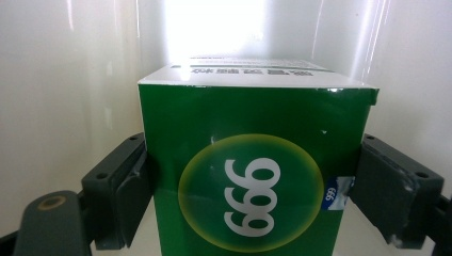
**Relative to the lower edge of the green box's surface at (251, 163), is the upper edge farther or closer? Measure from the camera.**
Closer.

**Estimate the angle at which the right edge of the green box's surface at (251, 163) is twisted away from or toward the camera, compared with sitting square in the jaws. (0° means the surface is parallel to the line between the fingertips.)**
0 degrees.

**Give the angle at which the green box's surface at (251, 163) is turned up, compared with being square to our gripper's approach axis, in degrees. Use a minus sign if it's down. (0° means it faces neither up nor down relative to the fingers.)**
-1

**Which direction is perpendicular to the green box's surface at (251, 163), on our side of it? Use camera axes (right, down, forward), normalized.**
x=0.00, y=0.31, z=-0.95

